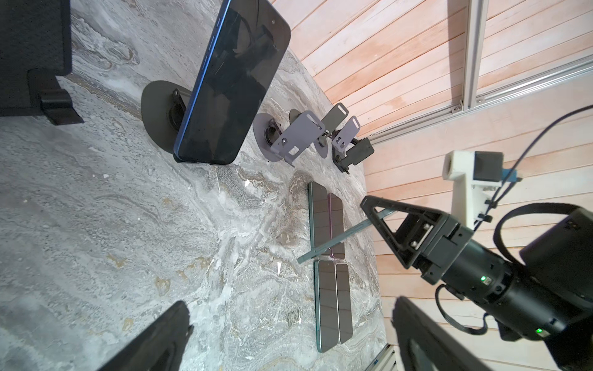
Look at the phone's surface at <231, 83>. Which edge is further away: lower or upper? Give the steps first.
Normal (right, down, forward): (0.66, 0.62, -0.42)
Result: lower
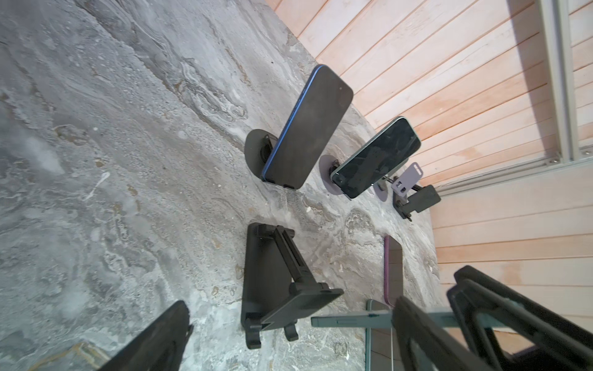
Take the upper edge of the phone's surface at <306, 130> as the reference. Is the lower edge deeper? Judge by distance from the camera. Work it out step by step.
Normal (right, down, forward): (0.44, 0.55, -0.71)
Result: yes
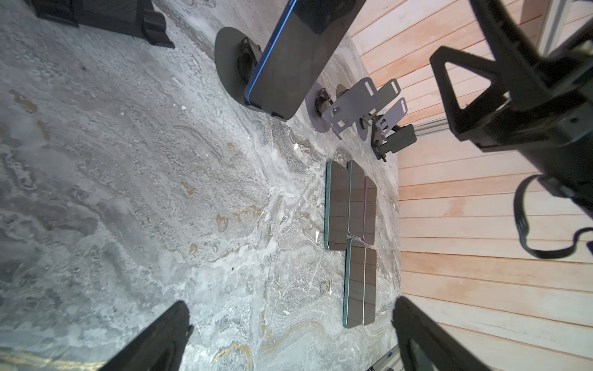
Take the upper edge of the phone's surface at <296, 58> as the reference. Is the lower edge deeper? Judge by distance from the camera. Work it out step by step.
Normal (right, down, forward): (0.55, 0.71, -0.44)
Result: yes
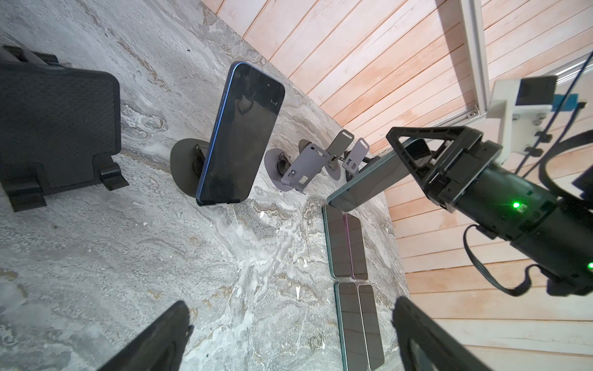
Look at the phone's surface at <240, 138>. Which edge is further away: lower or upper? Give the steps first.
Normal (right, down, forward): (0.66, 0.52, -0.55)
Result: lower
